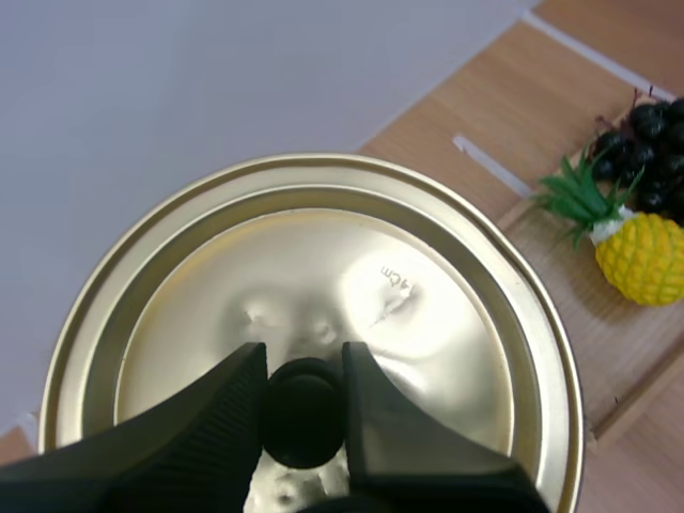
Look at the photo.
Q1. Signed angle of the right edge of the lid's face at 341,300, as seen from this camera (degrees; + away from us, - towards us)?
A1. -5

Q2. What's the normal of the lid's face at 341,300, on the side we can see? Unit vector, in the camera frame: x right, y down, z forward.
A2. (-0.08, -0.15, -0.99)

